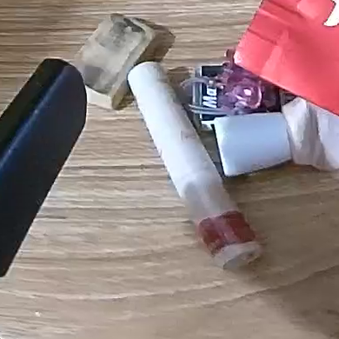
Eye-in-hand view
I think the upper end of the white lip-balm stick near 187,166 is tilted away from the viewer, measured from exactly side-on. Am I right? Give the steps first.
Ends: upper 138,64; lower 242,264
Axis, lower to upper (right, down, forward): x=-0.37, y=-0.82, z=0.43
Result: yep
